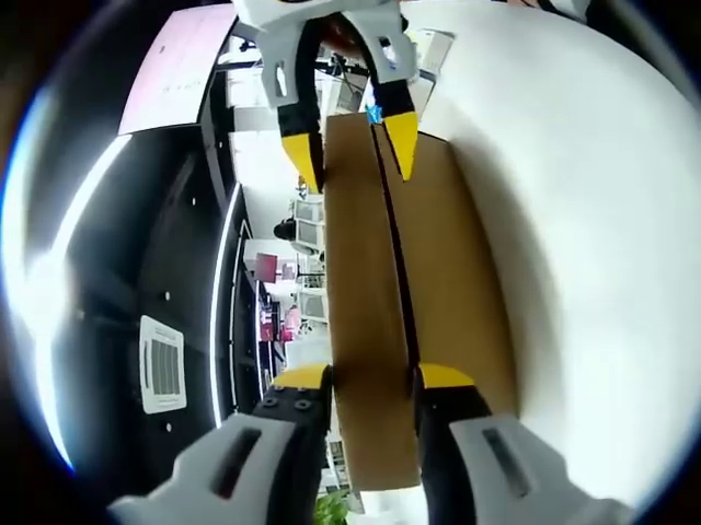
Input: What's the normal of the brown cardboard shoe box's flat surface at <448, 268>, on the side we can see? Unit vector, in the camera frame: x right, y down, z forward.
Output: x=0.27, y=-0.37, z=-0.89
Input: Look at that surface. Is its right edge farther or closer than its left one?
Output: Farther
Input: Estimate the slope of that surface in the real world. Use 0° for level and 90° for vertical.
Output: 86 degrees
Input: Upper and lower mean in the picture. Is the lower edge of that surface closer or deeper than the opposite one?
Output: Closer
